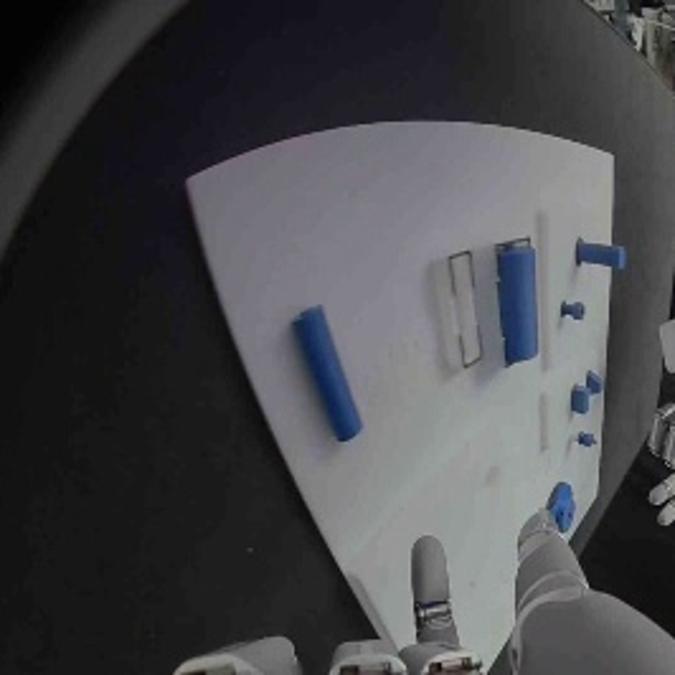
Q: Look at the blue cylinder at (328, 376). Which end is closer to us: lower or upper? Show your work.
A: Ends: lower (351, 438); upper (306, 311)
Axis, upper to lower (right, down, forward): x=0.37, y=0.89, z=0.25
Result: The upper end.
